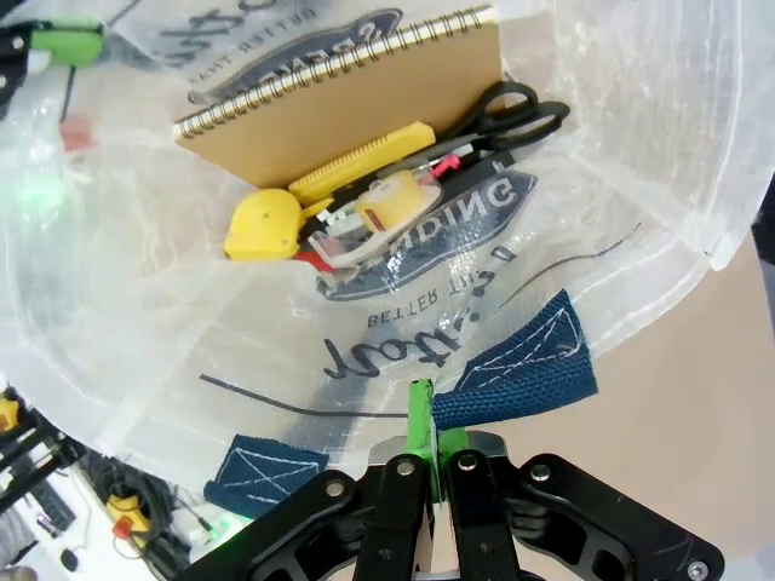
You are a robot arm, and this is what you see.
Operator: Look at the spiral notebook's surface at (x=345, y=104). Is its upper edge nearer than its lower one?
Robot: Yep.
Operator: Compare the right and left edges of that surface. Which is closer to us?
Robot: The left edge.
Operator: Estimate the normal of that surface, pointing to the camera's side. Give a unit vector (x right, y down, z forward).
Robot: (0.25, 0.94, -0.22)
